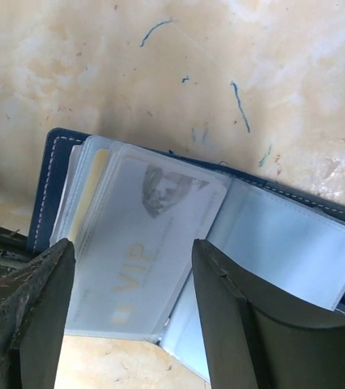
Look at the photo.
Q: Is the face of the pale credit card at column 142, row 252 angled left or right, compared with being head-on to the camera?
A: Right.
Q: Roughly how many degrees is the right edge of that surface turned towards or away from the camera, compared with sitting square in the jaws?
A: 19 deg away.
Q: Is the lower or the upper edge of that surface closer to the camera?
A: Upper.
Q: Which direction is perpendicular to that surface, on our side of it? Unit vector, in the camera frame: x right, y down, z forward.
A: [0.40, 0.39, -0.83]
